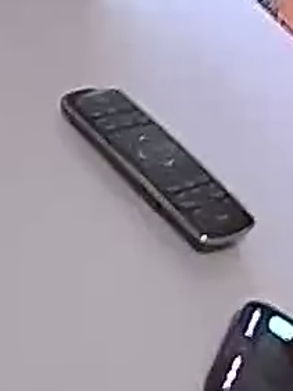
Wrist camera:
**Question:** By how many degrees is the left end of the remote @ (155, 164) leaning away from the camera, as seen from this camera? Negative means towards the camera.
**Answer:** 29

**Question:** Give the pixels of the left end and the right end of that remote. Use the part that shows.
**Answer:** (71, 86) and (235, 245)

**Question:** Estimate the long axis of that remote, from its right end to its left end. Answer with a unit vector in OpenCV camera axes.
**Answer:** (-0.64, -0.62, 0.46)

